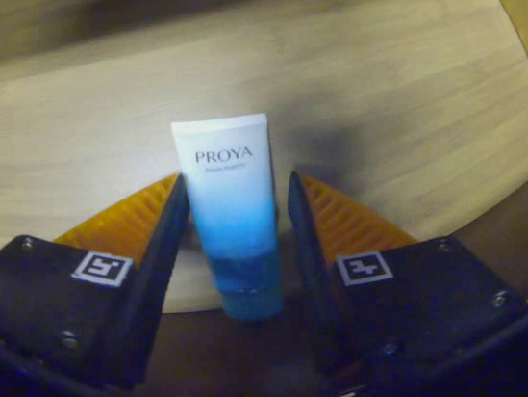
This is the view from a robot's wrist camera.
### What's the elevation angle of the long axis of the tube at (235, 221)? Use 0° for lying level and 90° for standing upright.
10 deg.

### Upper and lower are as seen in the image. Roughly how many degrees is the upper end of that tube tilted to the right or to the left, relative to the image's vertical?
To the left by 8 deg.

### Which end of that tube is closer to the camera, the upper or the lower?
The upper end.

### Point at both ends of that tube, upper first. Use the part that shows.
(222, 117) and (251, 321)

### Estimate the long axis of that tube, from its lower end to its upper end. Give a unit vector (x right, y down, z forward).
(-0.09, -0.93, -0.36)

